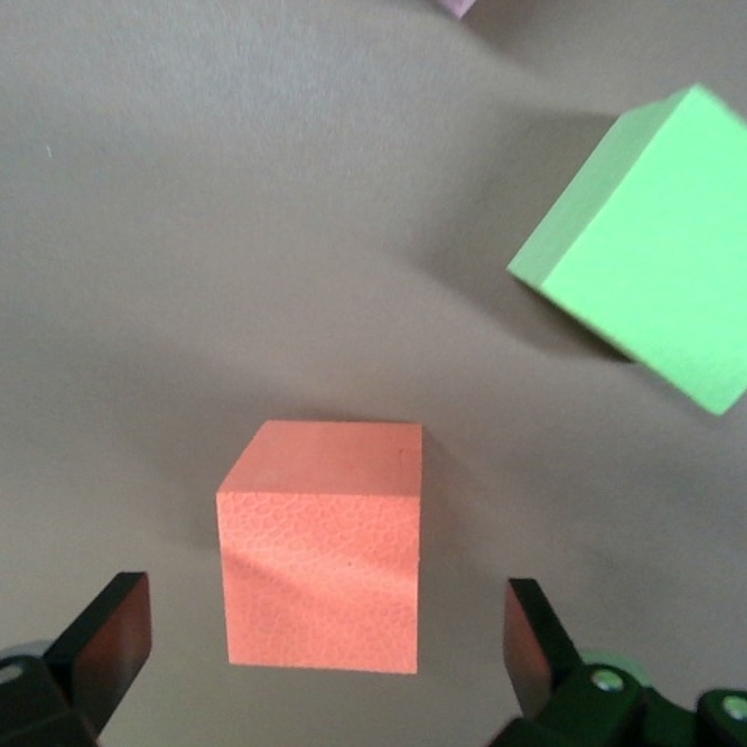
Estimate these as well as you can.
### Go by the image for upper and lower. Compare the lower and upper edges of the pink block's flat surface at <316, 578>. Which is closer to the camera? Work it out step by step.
Normal (right, down, forward): [-0.06, 0.22, -0.97]
Result: The upper edge.

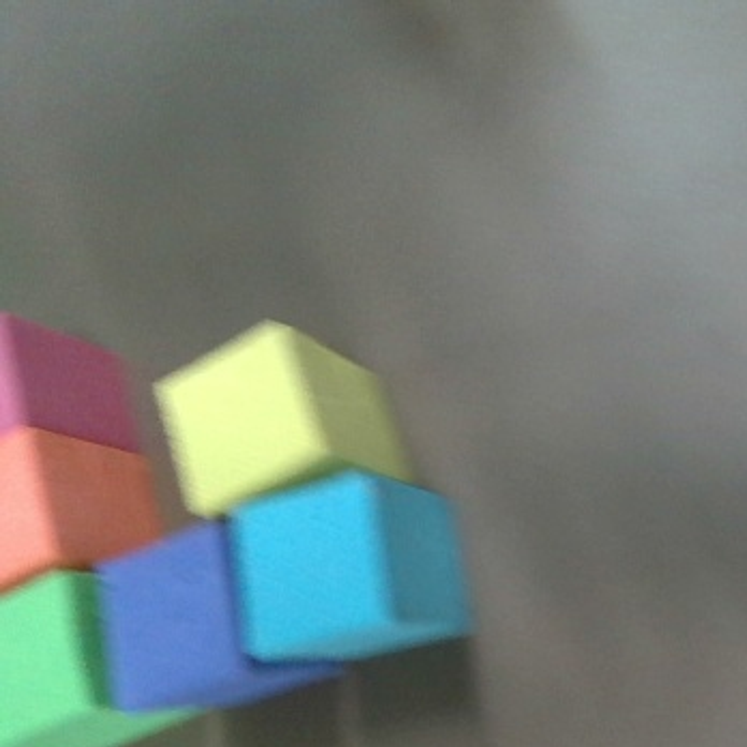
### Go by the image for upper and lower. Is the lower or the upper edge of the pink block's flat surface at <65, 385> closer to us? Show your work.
Normal (right, down, forward): [0.82, -0.42, -0.39]
Result: The lower edge.

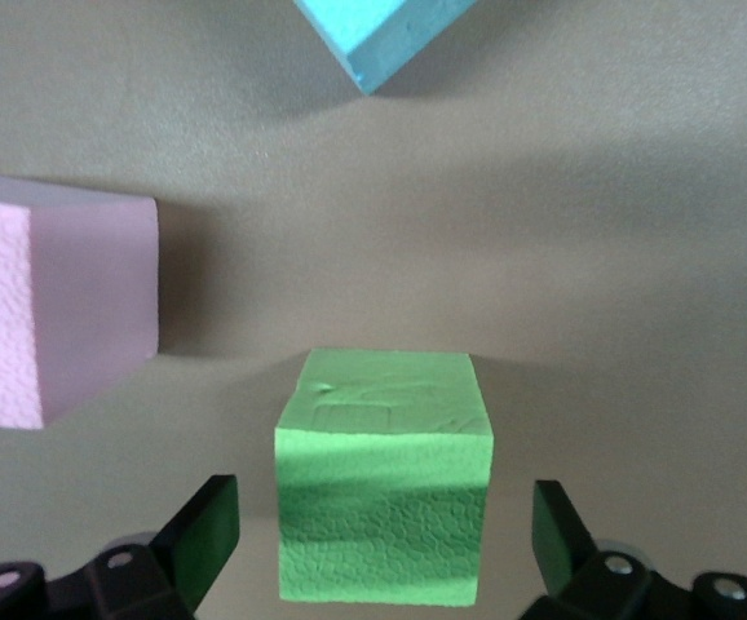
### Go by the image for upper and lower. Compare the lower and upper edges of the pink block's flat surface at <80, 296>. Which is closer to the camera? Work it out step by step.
Normal (right, down, forward): [0.99, 0.15, -0.05]
Result: The upper edge.

